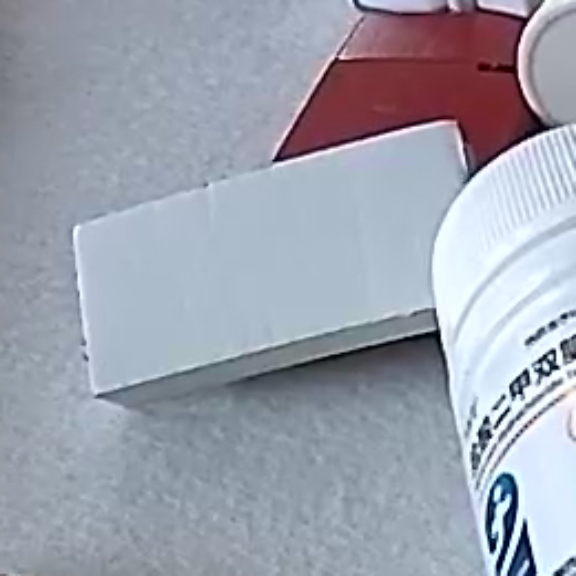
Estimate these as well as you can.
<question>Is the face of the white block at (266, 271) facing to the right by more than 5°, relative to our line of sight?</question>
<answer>Nope.</answer>
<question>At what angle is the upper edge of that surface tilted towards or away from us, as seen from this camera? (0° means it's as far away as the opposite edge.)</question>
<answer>13° away from us.</answer>
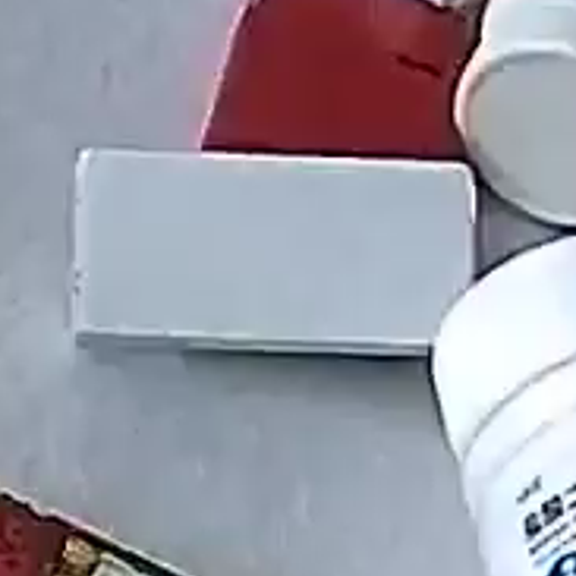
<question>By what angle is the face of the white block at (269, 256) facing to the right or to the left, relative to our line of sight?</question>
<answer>8° to the right.</answer>
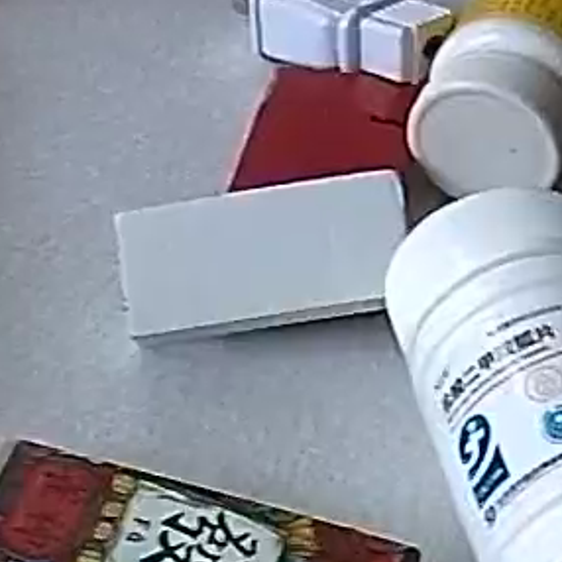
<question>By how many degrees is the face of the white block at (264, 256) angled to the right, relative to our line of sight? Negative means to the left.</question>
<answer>-4</answer>
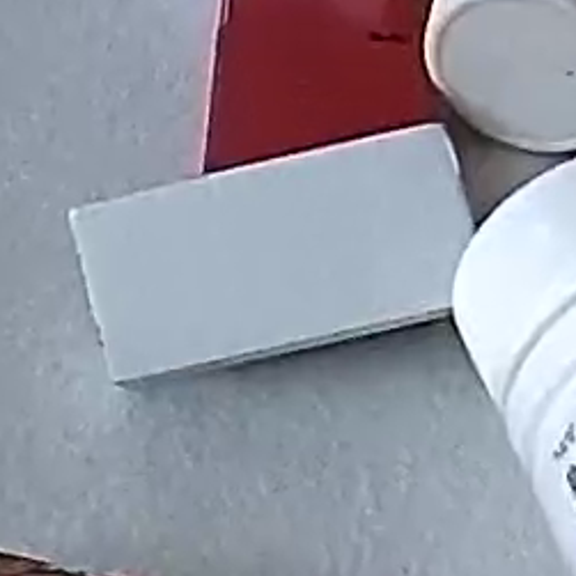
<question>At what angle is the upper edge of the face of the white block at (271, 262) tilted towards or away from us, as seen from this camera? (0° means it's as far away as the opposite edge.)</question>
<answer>7° away from us.</answer>
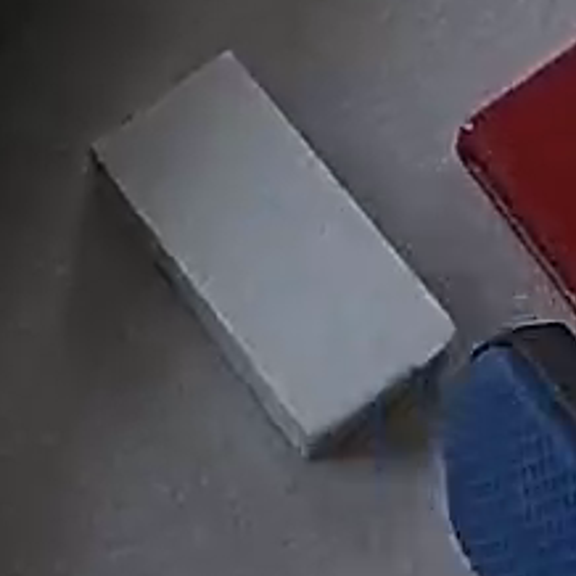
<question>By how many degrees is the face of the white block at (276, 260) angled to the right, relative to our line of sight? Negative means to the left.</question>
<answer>-1</answer>
